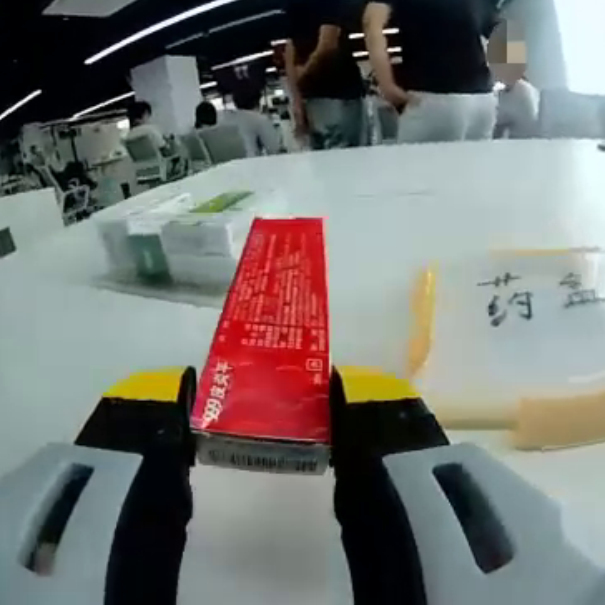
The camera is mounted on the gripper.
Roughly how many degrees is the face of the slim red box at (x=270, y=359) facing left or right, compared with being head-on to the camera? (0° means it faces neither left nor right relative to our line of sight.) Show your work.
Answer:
Normal (right, down, forward): [0.05, -0.78, -0.63]
Result: 0°
